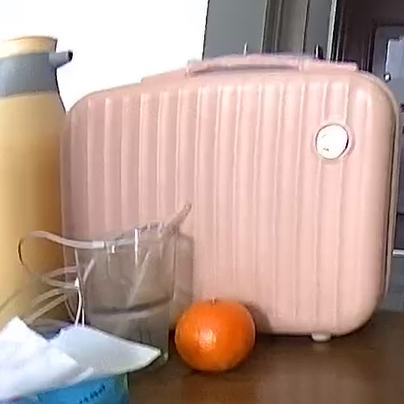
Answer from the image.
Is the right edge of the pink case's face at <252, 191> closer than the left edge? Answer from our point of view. Yes.
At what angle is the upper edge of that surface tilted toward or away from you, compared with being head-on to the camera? 6° toward.
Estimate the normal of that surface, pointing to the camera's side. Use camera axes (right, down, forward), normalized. x=-0.33, y=0.12, z=-0.94
